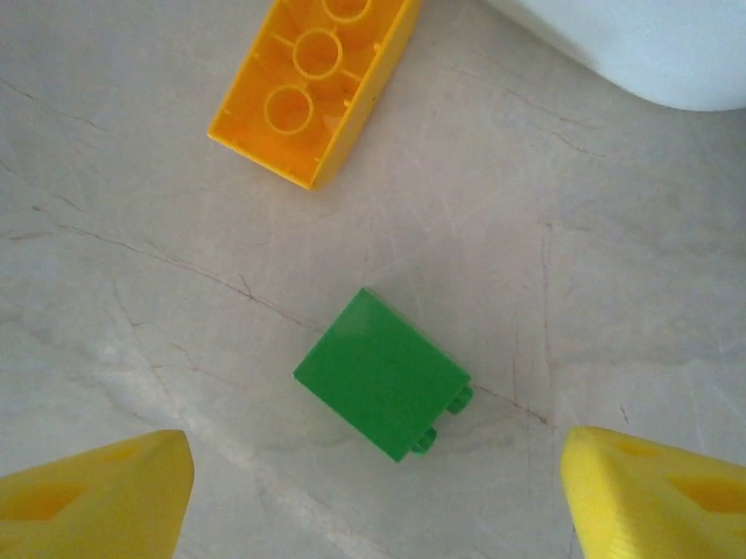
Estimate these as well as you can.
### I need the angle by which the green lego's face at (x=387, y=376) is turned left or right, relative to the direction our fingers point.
left by 5 degrees

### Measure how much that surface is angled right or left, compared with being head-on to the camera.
left by 3 degrees

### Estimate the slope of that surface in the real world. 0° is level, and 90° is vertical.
2 degrees

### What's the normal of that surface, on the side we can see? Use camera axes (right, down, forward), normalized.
[-0.07, 0.06, -1.00]

